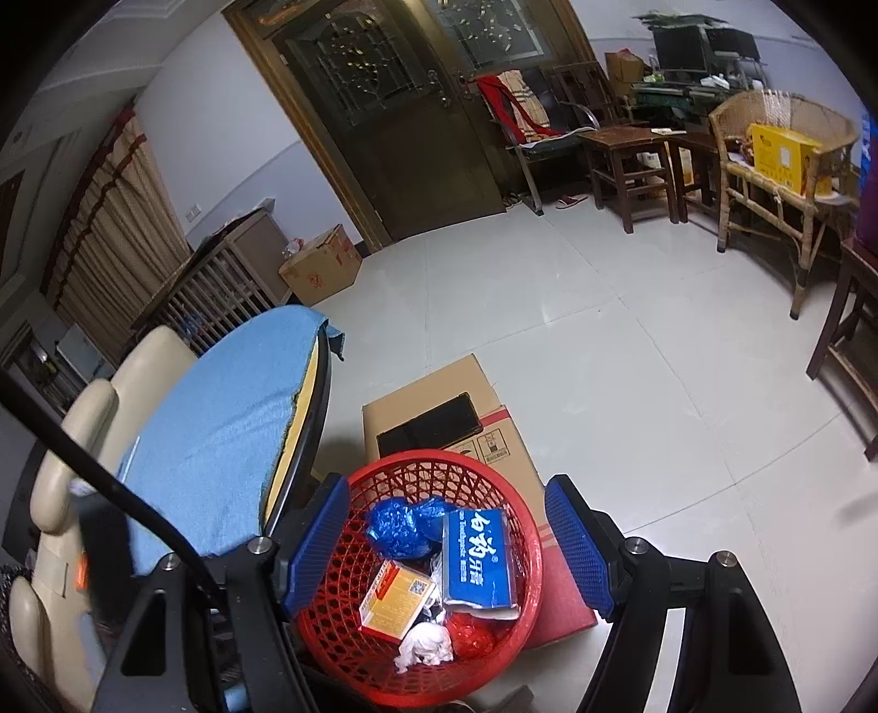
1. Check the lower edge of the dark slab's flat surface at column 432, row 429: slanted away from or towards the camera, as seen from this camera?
towards
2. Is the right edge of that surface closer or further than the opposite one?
closer
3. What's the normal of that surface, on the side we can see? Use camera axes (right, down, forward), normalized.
x=-0.40, y=-0.67, z=-0.62
